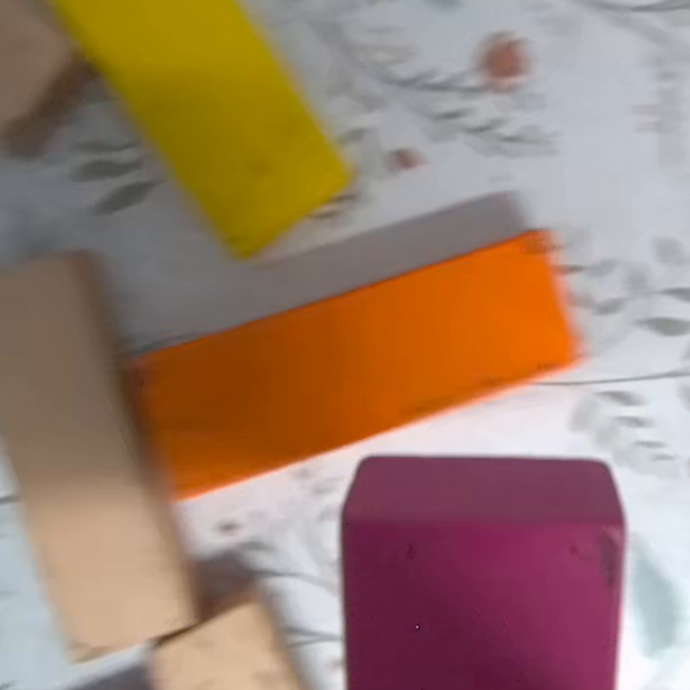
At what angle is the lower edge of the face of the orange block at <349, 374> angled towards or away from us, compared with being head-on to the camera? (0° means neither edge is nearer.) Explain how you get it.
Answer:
Normal (right, down, forward): [-0.03, 0.09, -1.00]
Result: Away by 7°
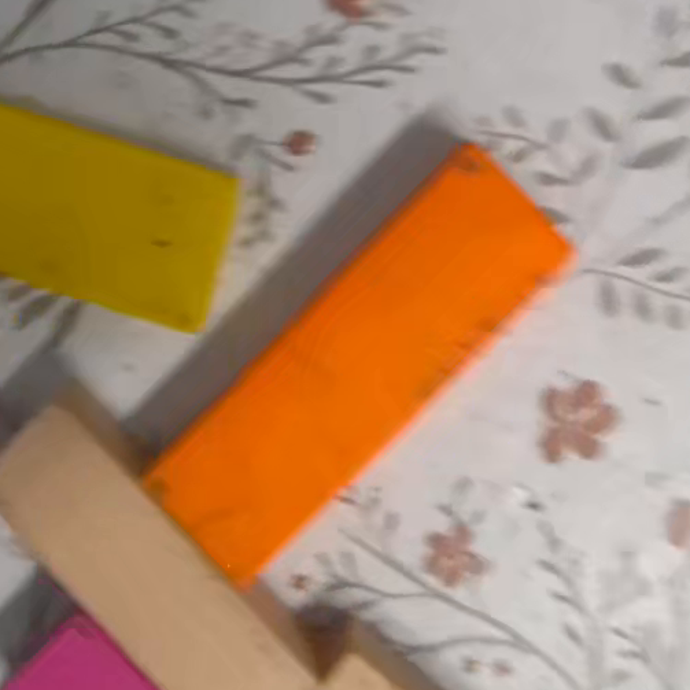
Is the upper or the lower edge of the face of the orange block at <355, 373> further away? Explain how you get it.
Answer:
Normal (right, down, forward): [0.00, 0.22, -0.97]
Result: Lower
